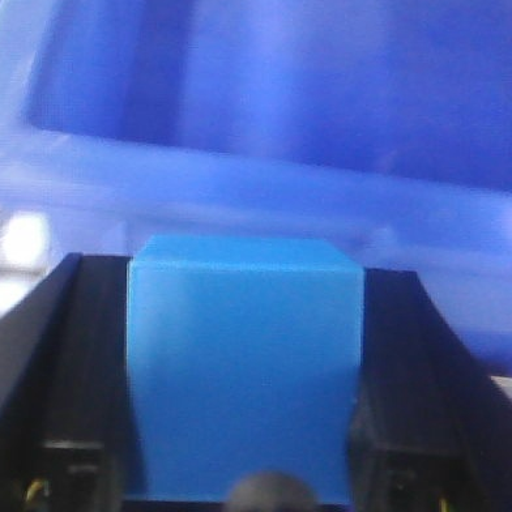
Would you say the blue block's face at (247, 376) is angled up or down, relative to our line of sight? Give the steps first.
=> Normal (right, down, forward): (0.10, 0.21, -0.97)
Result: down
